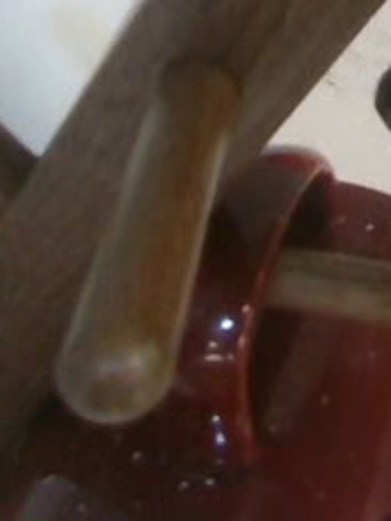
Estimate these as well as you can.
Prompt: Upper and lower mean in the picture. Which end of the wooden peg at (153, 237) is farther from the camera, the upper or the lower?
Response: The upper end.

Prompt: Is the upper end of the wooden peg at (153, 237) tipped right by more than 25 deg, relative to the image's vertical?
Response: No.

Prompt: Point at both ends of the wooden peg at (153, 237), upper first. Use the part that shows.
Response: (205, 64) and (99, 422)

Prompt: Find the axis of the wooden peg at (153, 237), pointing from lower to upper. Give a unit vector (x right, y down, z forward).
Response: x=0.11, y=-0.55, z=0.83

